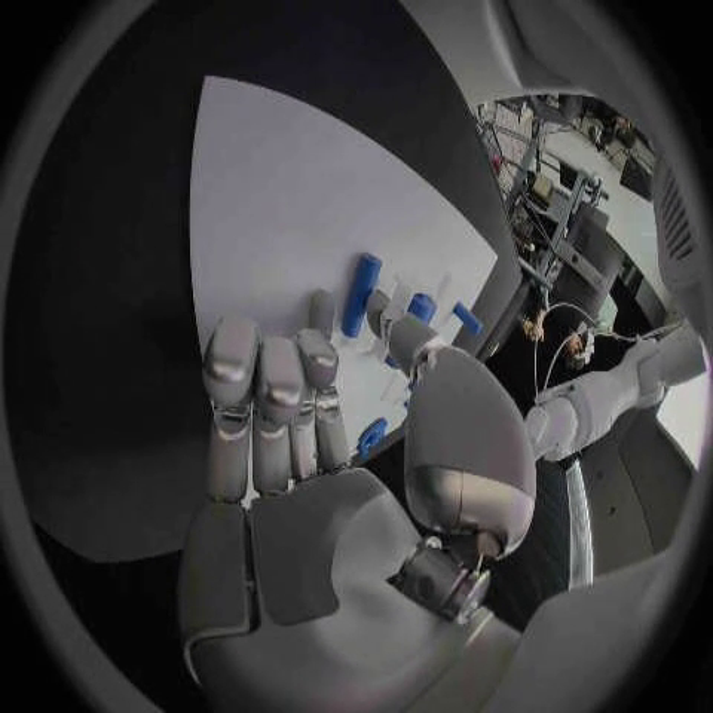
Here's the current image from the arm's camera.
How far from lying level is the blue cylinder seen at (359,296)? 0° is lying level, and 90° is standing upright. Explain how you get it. Ends: upper (372,255); lower (347,336)
Axis, lower to upper (right, down, forward): [0.33, -0.74, -0.59]
Up: [0.55, 0.65, -0.53]
Result: 0°.
